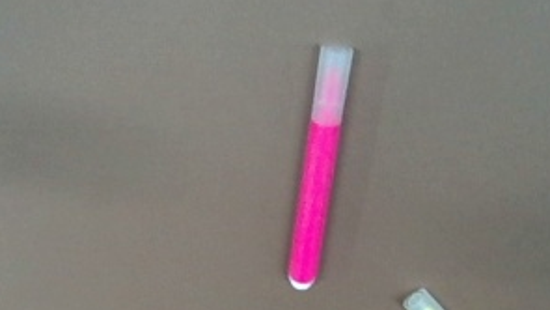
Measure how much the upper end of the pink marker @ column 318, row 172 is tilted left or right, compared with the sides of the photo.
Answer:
right by 9°
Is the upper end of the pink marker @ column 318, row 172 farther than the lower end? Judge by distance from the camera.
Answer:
no
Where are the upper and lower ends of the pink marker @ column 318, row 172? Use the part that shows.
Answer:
column 337, row 46 and column 300, row 288
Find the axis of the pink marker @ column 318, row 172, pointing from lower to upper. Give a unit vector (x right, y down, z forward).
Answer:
(0.11, -0.93, -0.34)
